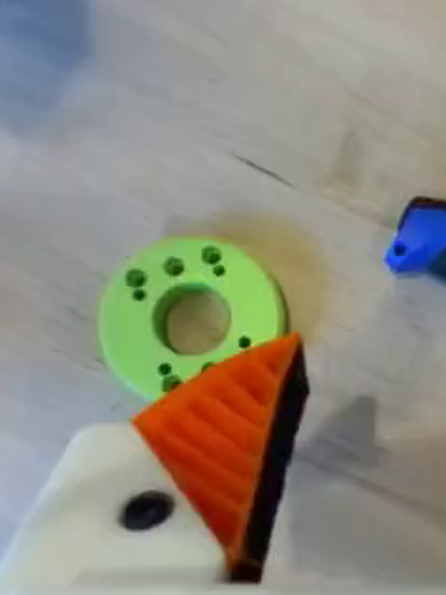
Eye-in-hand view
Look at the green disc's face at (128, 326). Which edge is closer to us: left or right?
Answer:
The right edge
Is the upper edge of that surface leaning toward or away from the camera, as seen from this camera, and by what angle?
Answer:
Away from the camera by 10 degrees
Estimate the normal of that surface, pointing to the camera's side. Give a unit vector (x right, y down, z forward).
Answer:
[-0.16, -0.20, -0.97]
